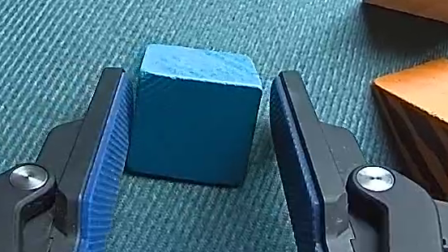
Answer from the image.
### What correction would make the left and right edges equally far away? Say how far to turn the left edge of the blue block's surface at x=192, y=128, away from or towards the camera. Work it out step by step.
Normal (right, down, forward): x=0.06, y=0.43, z=-0.90
Result: 0°

